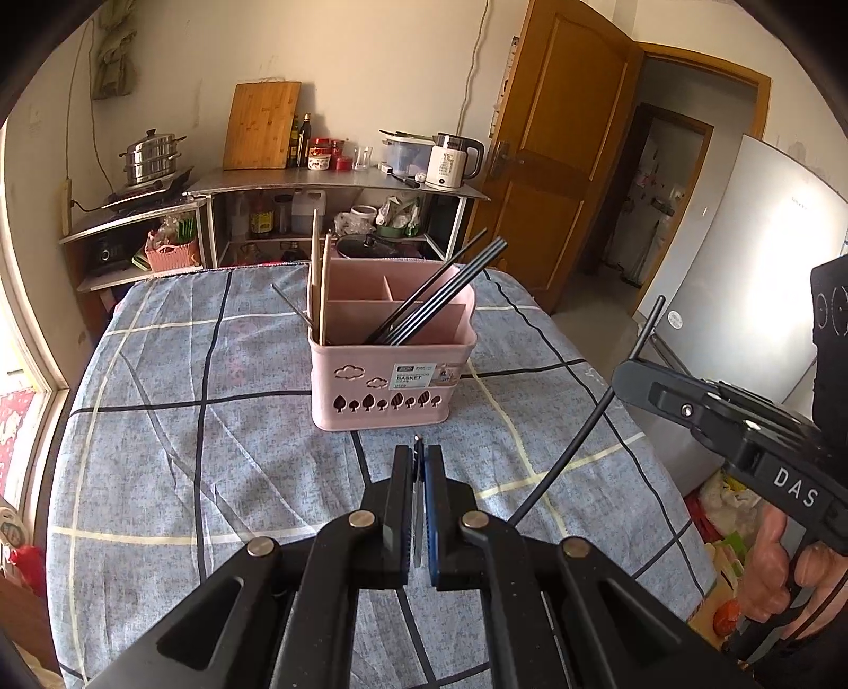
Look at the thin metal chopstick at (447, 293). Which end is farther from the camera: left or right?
Left.
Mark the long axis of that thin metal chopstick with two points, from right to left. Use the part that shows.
(504, 240) and (390, 346)
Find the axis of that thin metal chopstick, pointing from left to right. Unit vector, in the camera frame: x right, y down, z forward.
(0.68, -0.60, -0.43)
